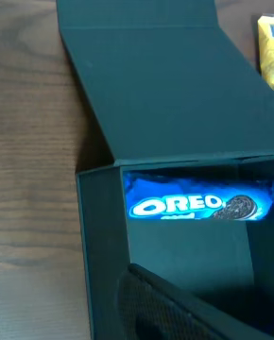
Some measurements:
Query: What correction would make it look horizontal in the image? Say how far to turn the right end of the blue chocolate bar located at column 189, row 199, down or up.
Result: Turn it up by 5°.
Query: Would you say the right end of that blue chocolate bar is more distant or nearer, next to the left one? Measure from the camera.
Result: More distant.
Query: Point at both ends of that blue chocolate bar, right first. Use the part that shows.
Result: column 273, row 206 and column 123, row 194
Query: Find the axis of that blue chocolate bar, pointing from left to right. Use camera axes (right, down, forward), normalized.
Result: (0.85, 0.09, 0.51)
